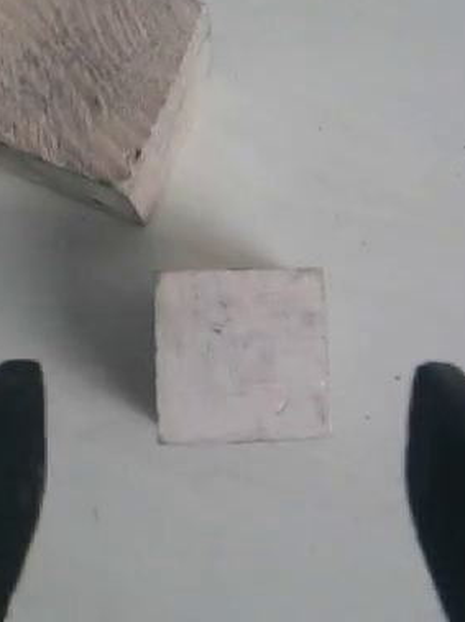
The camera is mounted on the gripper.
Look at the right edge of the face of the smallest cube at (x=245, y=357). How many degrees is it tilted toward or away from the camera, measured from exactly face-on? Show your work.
Normal (right, down, forward): [0.05, -0.11, -0.99]
Result: 4 deg away

